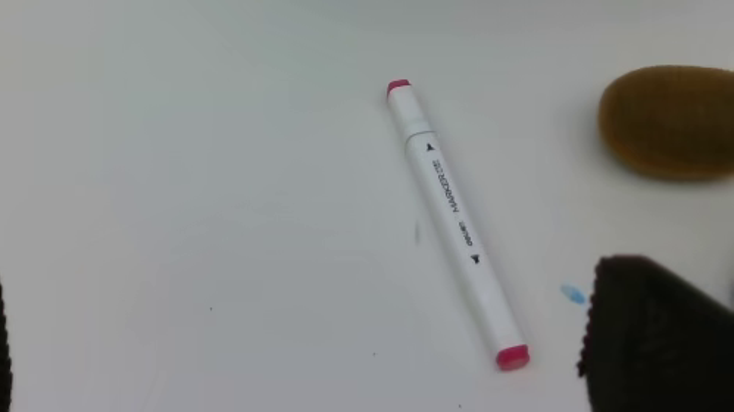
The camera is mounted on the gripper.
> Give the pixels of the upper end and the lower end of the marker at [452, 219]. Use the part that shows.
[393, 81] and [516, 369]
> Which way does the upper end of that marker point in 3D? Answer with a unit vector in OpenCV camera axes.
x=-0.29, y=-0.83, z=0.48
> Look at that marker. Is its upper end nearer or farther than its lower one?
Farther
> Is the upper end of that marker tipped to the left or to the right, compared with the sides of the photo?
To the left
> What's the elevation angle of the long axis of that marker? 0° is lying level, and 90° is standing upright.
0°
